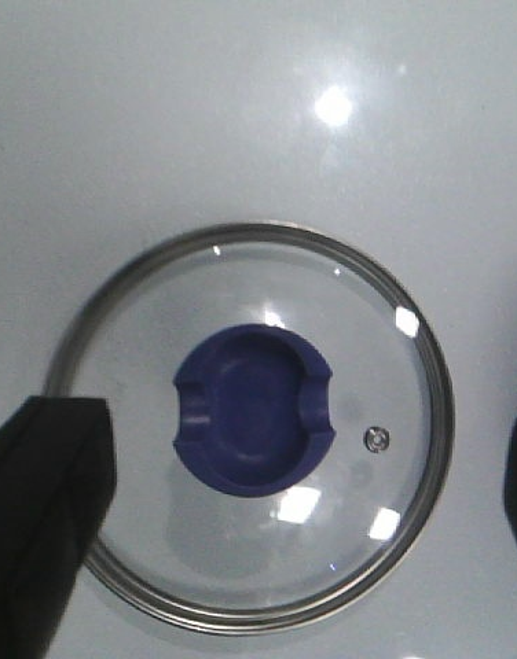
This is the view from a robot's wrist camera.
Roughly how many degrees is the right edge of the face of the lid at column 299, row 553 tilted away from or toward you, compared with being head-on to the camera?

4 degrees away

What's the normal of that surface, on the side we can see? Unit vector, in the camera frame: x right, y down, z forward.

(0.00, -0.17, -0.98)

